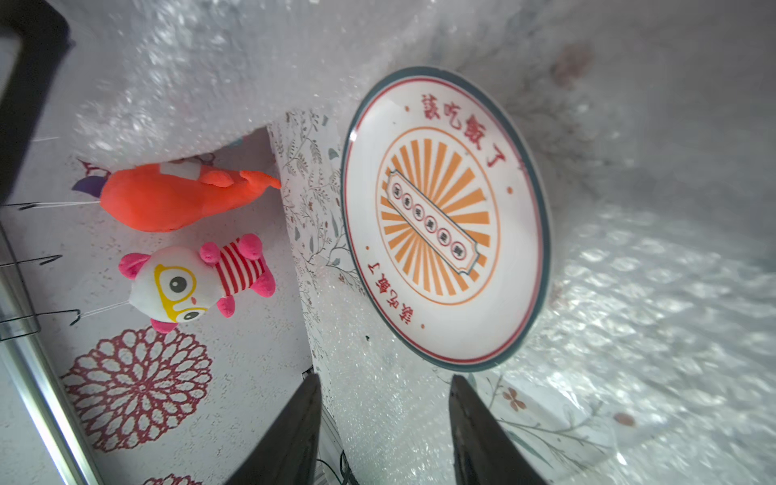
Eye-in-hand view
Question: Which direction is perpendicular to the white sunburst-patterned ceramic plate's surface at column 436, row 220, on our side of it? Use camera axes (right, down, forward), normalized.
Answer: [-0.78, 0.27, -0.57]

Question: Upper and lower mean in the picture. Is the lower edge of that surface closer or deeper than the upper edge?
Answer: deeper

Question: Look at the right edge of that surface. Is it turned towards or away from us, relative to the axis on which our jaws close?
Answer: towards

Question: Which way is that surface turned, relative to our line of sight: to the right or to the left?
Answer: left

